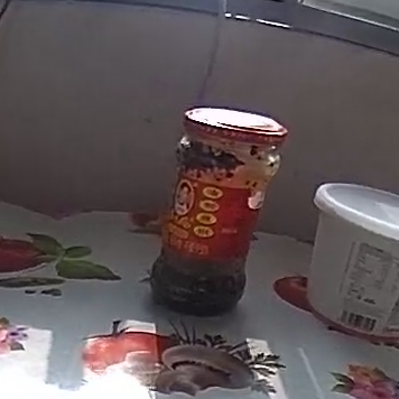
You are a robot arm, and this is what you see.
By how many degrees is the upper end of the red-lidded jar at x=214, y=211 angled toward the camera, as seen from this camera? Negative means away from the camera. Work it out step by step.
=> Ends: upper x=240, y=110; lower x=192, y=315
Axis, lower to upper (right, down, forward): [0.18, -0.94, -0.28]
Result: 17
